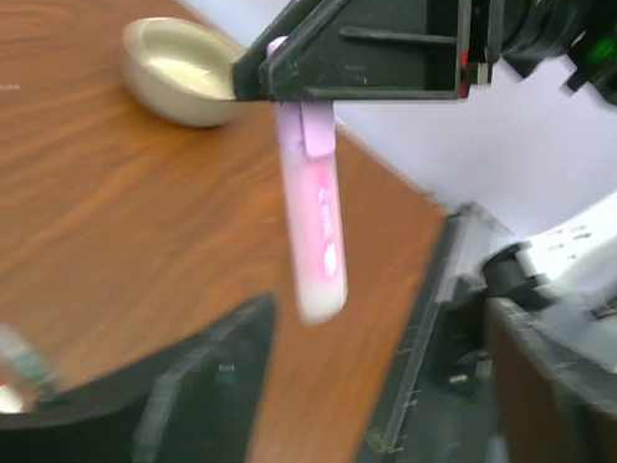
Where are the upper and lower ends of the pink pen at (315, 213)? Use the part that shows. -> (304, 101) and (326, 322)
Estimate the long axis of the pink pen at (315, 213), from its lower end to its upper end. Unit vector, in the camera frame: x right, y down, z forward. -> [-0.10, -0.93, -0.35]
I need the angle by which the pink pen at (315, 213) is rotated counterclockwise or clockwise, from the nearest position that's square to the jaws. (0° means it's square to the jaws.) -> counterclockwise by 3 degrees
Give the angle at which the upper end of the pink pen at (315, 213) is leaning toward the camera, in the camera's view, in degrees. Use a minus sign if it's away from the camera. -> 19
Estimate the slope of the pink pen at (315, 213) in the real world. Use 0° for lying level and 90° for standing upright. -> 48 degrees
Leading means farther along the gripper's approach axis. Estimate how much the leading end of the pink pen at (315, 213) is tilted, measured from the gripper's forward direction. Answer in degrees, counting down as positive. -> -62
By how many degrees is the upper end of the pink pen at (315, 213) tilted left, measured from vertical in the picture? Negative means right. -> 6
